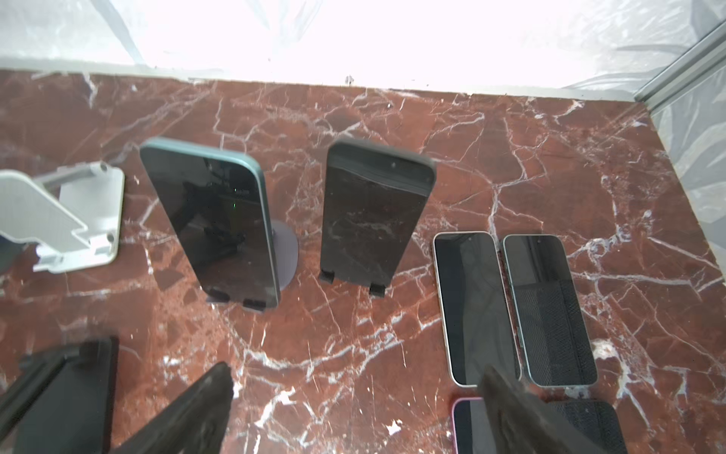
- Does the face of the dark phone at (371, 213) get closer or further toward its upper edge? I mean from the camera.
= closer
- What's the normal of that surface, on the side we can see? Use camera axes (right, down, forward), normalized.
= x=-0.18, y=0.72, z=-0.67
